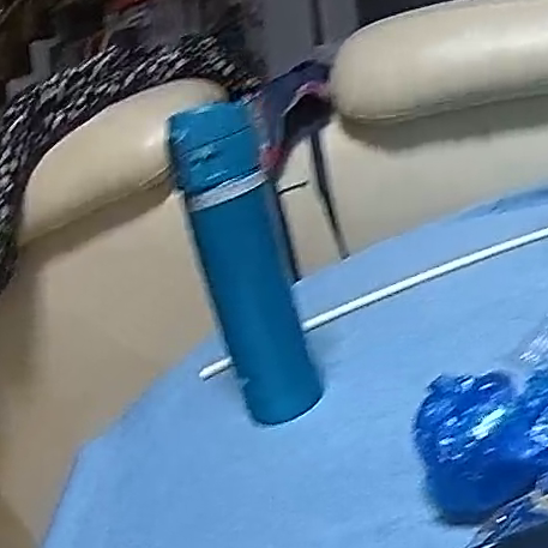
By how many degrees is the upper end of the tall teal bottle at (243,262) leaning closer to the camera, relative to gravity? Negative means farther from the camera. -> 1
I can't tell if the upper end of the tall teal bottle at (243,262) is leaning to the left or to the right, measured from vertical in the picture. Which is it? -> Left.
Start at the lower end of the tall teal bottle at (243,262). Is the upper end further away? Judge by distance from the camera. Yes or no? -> No.
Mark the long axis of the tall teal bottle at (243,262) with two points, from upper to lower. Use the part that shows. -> (214,100) and (288,420)
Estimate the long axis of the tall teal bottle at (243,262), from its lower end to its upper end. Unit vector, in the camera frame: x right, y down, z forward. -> [-0.26, -0.92, -0.29]
